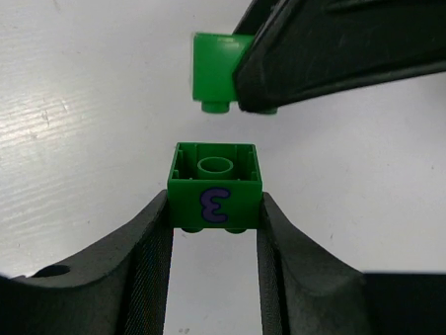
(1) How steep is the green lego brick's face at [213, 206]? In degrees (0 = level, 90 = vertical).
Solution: 31 degrees
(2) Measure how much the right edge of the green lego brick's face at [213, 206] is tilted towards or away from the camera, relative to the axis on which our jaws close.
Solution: Towards by 1 degree
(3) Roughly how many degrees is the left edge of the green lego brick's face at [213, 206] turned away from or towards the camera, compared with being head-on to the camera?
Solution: Away by 4 degrees
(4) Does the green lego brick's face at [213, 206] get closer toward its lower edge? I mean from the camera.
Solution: No
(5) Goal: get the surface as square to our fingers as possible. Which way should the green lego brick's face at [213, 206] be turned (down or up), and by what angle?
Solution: Turn it down by 26 degrees
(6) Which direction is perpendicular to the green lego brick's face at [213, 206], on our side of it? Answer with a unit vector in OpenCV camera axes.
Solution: x=-0.04, y=0.45, z=-0.89
